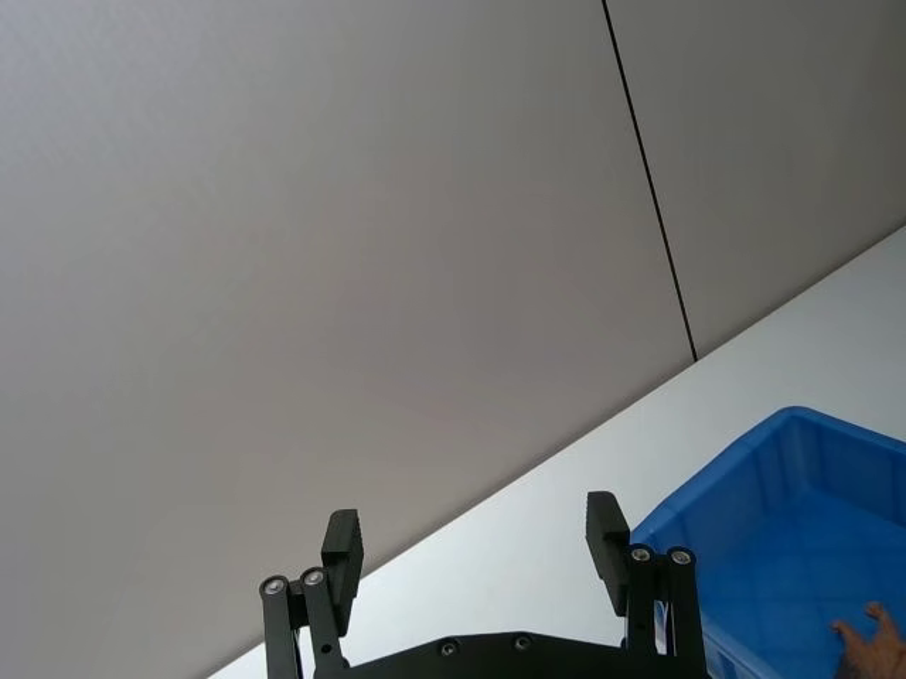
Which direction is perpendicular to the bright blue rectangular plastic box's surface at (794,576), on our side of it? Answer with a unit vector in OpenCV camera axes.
x=-0.33, y=-0.84, z=-0.43
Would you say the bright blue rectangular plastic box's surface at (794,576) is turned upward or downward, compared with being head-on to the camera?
Up.
